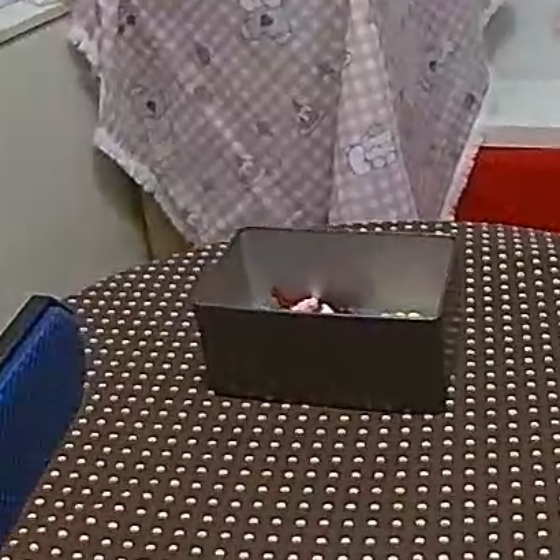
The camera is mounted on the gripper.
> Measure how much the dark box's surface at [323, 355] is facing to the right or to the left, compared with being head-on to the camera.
19° to the left
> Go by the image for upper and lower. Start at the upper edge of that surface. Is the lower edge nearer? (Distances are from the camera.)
No
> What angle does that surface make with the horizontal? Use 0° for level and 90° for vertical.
89°
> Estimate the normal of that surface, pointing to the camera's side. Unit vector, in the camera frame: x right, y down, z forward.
(-0.31, 0.52, -0.80)
